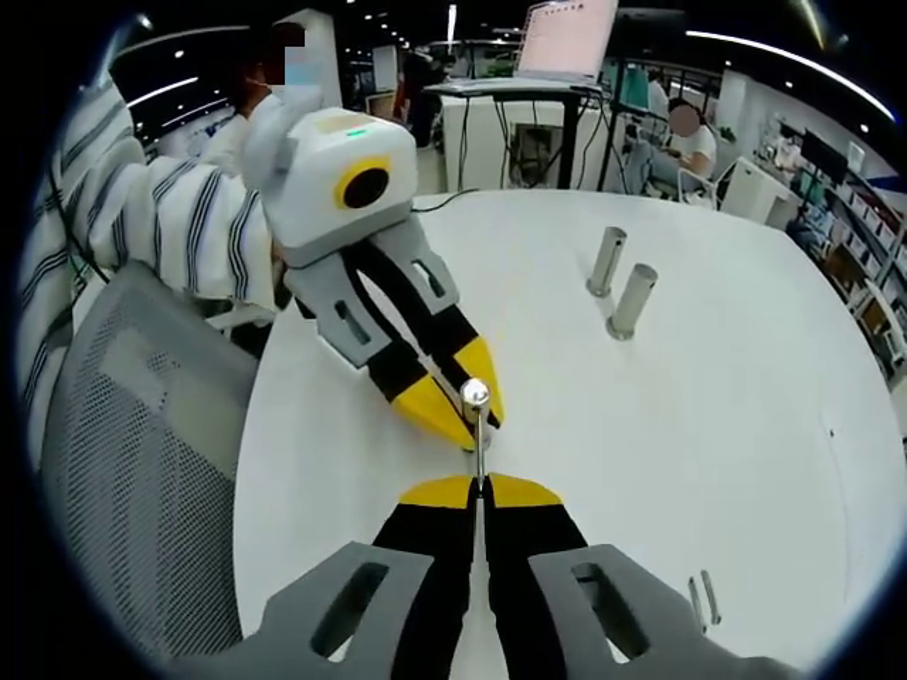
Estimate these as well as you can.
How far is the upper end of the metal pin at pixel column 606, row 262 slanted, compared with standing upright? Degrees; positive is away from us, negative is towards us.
1
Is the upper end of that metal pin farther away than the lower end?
No
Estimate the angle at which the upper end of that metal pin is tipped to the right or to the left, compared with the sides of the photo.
Right by 18 degrees
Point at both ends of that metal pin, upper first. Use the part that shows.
column 617, row 227 and column 595, row 296
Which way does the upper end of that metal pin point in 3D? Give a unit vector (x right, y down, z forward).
x=-0.06, y=-0.64, z=-0.77
